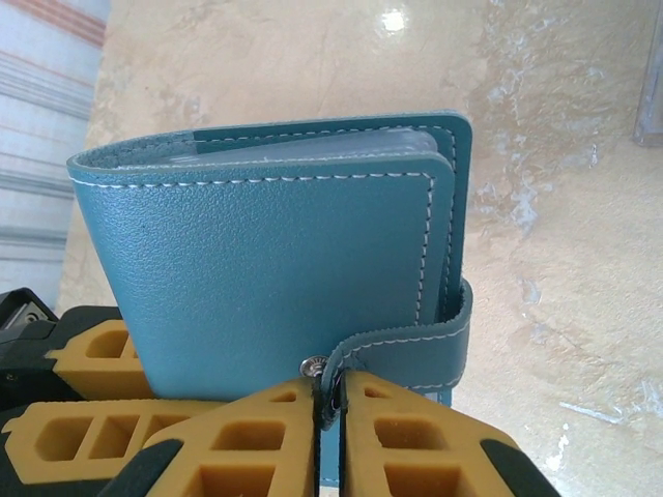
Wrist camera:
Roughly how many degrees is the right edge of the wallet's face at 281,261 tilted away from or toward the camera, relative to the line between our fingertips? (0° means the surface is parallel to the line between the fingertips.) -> 2 degrees toward the camera
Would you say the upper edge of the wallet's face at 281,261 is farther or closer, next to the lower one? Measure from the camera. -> Closer
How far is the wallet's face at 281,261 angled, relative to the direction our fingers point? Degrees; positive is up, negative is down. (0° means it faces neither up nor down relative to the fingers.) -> -7
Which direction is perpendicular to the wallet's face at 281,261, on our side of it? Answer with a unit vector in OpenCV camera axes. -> [-0.04, 0.56, -0.83]
